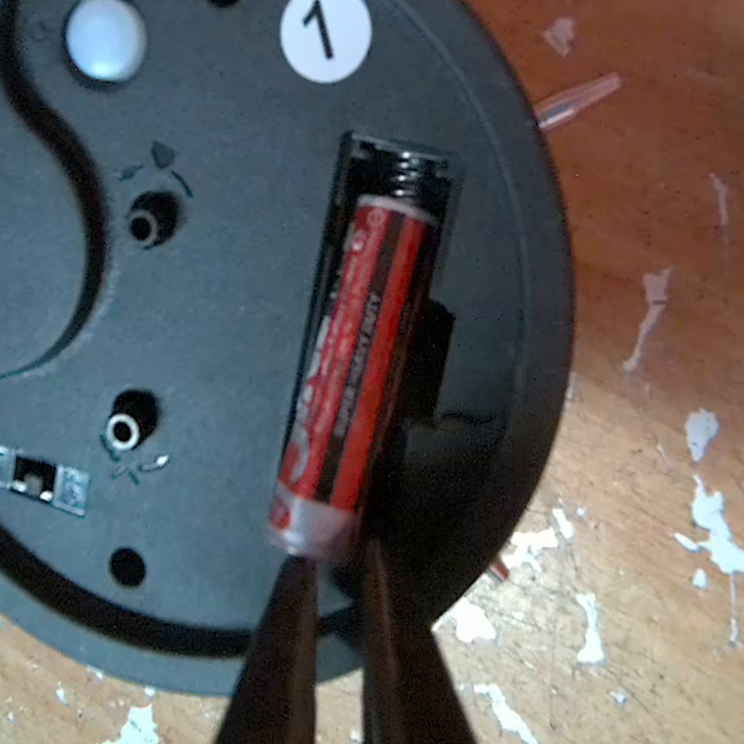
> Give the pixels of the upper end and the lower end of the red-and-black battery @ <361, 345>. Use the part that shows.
<415, 153> and <300, 557>
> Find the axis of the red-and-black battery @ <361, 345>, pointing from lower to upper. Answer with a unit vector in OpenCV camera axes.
x=0.30, y=-0.93, z=-0.21
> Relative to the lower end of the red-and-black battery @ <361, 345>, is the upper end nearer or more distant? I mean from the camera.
nearer
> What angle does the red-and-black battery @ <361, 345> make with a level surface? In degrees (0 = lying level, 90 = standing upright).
8°
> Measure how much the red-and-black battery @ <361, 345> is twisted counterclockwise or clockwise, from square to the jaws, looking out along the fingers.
CW by 18°
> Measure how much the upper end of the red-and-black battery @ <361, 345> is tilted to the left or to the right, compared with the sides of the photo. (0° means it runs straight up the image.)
right by 16°
